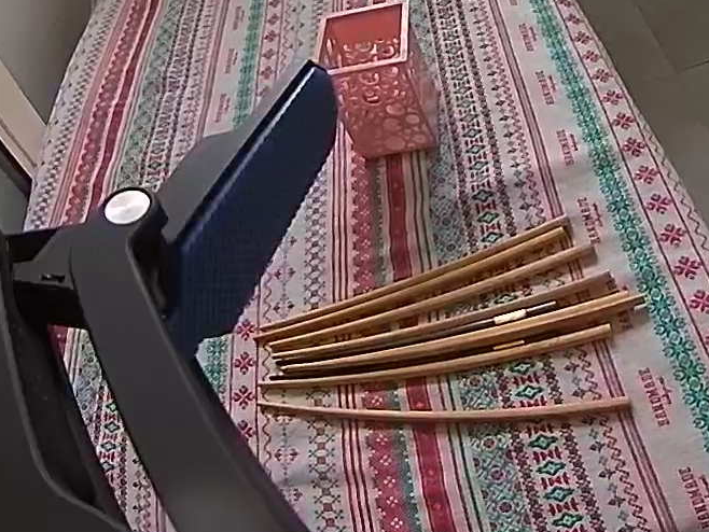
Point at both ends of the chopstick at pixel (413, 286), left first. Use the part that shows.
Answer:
(255, 334) and (569, 224)
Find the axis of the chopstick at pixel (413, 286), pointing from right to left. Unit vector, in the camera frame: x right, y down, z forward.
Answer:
(-0.91, 0.35, 0.24)
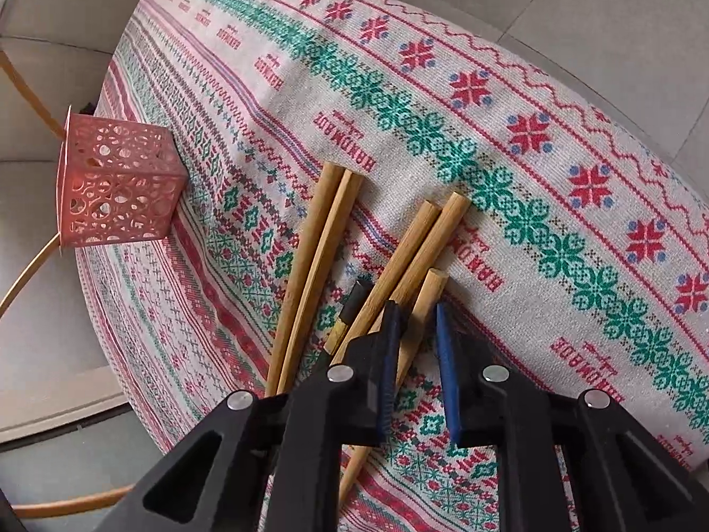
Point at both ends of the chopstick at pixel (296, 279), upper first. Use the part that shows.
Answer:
(333, 163) and (269, 396)
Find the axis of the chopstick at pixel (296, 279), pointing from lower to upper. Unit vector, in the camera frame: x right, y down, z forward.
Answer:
(0.32, -0.88, -0.36)
